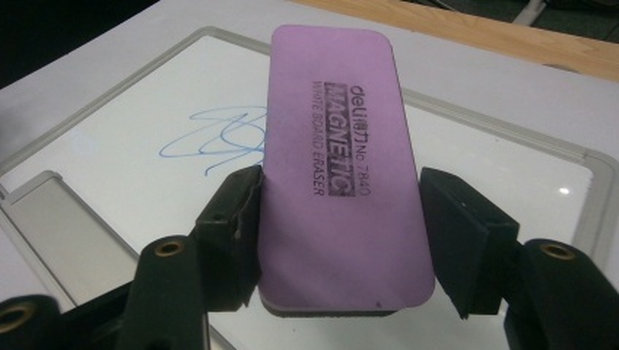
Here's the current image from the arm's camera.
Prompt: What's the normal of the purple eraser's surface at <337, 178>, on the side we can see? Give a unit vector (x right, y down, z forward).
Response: (0.06, -0.45, -0.89)

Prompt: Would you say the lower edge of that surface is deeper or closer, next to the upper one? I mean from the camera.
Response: Closer

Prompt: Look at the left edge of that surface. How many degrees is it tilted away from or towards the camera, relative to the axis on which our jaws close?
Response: Towards by 3°

